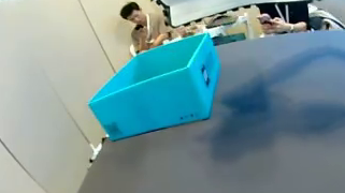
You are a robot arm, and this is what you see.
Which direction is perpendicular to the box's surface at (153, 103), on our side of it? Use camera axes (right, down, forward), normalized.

[-0.20, 0.51, -0.84]

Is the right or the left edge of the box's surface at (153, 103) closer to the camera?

Right.

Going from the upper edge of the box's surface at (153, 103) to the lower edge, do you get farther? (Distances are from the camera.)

Yes.

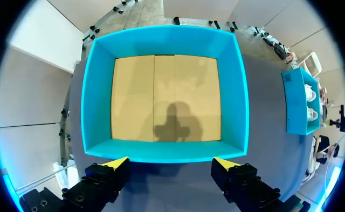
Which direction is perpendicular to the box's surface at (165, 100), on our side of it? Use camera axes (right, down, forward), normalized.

[0.02, -0.08, -1.00]

